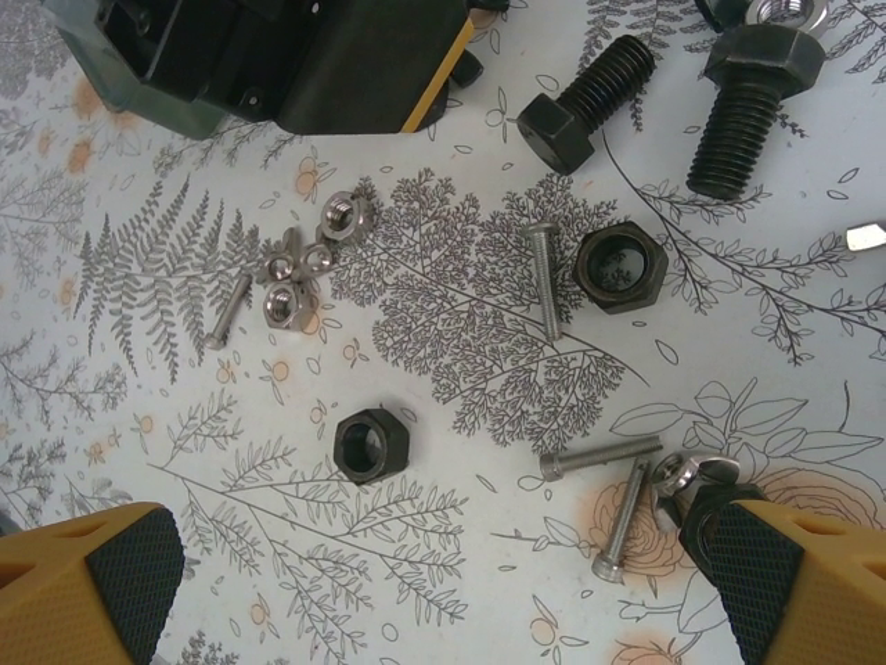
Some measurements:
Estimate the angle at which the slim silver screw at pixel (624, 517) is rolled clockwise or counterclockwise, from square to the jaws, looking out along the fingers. Clockwise by 21°
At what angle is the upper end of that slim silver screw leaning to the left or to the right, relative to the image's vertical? To the right by 18°
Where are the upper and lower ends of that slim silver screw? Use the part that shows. (643, 457) and (604, 579)
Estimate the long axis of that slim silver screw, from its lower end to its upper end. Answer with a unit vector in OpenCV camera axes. [0.31, -0.95, 0.02]
